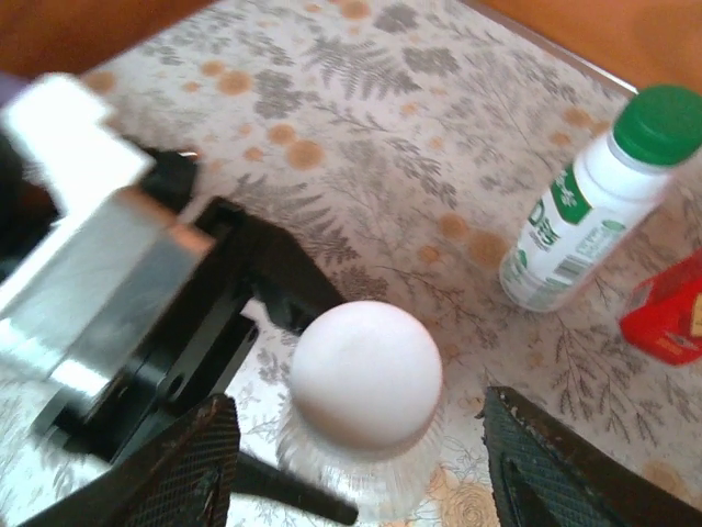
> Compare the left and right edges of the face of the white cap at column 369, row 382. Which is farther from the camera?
right
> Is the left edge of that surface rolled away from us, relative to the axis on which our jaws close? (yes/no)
no
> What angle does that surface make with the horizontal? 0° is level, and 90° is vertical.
10 deg
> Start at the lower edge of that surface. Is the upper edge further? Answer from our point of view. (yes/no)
yes
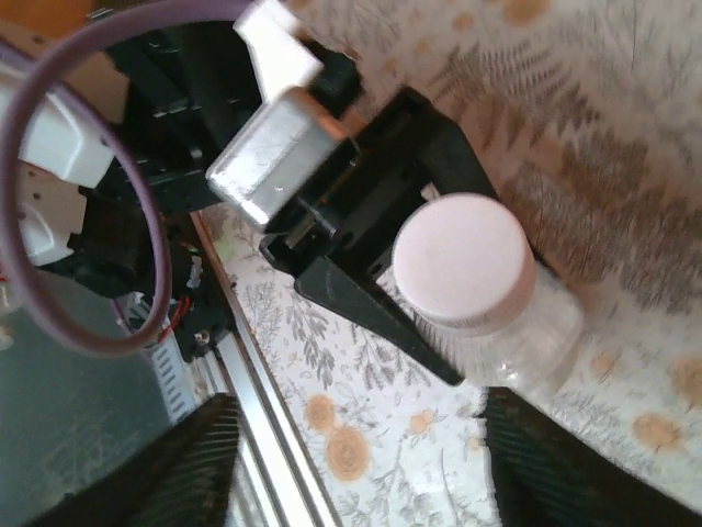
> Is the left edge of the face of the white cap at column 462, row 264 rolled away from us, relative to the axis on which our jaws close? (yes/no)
yes
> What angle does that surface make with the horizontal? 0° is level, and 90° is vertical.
10 deg
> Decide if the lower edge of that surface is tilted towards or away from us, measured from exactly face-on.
towards
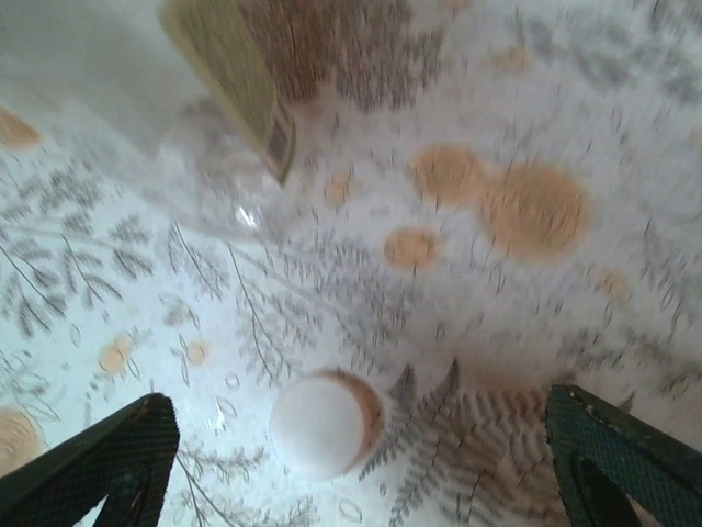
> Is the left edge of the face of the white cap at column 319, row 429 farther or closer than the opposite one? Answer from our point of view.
farther
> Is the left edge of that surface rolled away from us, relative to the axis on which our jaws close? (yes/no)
yes
